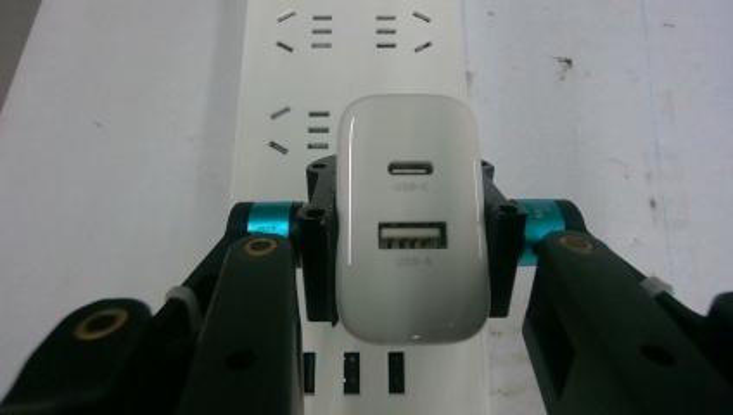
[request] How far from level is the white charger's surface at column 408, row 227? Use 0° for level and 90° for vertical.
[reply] 2 degrees.
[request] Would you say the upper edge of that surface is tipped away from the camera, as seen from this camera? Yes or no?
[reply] Yes.
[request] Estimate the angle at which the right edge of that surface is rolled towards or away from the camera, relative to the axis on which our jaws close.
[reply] 2 degrees towards.
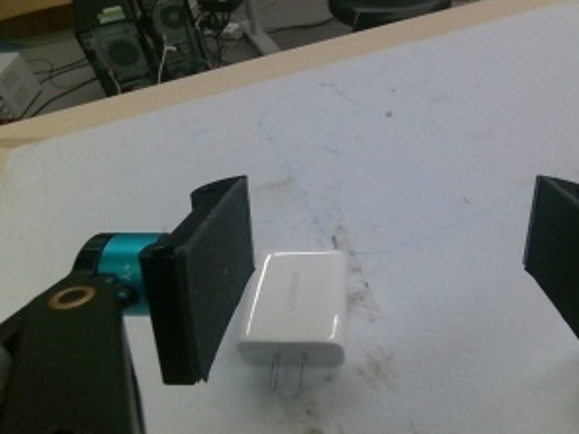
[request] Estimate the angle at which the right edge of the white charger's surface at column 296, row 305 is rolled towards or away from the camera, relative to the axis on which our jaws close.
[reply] 2 degrees away.
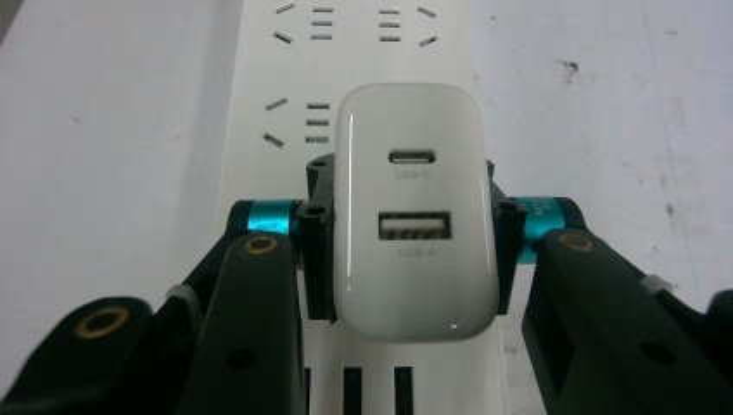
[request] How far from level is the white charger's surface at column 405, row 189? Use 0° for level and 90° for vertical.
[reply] 6 degrees.
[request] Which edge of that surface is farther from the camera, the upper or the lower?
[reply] Upper.
